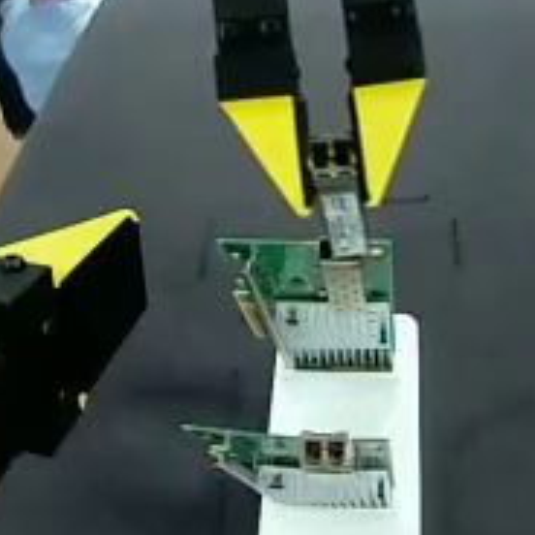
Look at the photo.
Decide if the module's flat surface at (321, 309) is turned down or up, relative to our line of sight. down
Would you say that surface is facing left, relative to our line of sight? yes
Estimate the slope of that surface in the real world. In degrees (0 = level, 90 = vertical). 89°
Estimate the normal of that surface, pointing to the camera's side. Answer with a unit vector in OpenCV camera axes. x=-0.16, y=0.87, z=-0.47
